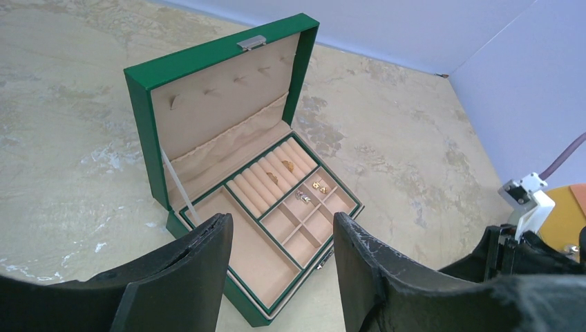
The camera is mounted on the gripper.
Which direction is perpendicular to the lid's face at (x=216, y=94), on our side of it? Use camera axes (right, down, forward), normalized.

x=0.77, y=0.58, z=-0.27

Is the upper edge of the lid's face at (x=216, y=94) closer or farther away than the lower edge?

closer

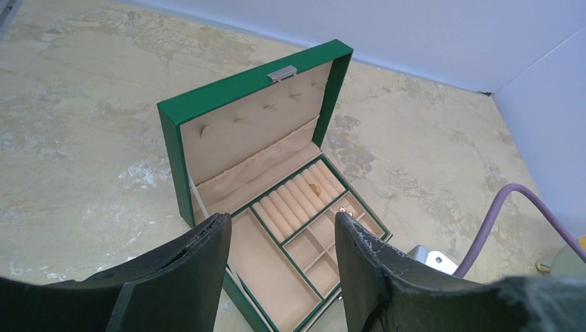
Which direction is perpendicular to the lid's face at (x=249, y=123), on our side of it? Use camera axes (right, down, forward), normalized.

x=0.70, y=0.61, z=-0.37

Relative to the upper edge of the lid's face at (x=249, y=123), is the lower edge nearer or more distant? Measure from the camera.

more distant

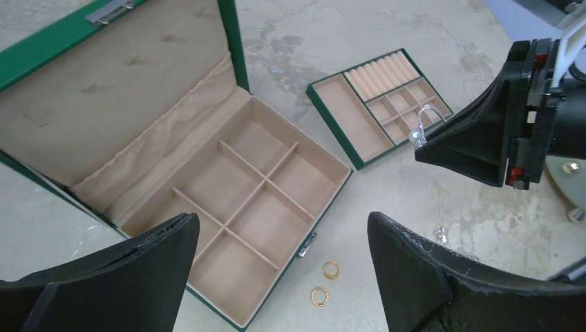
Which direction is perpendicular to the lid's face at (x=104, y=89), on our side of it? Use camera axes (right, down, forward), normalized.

x=0.86, y=0.45, z=-0.24

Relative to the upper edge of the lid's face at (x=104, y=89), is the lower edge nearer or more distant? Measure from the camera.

more distant

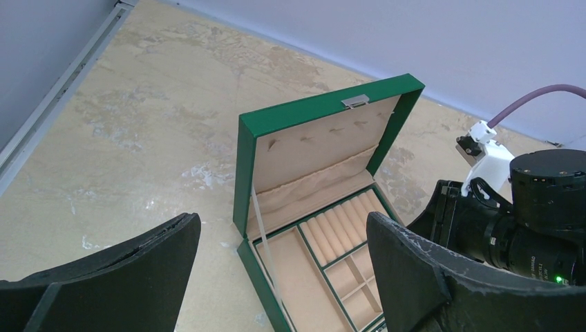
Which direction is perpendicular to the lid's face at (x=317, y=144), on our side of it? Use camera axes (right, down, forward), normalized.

x=0.54, y=0.68, z=-0.50

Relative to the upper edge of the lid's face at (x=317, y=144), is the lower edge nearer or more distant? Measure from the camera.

more distant

